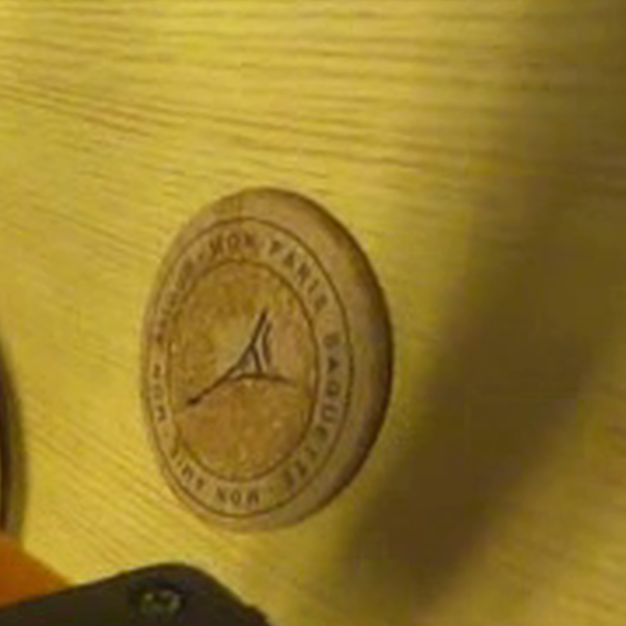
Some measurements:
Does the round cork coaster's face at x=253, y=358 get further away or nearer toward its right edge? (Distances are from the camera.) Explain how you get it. Normal (right, down, forward): x=-0.73, y=0.09, z=-0.67
Result: nearer
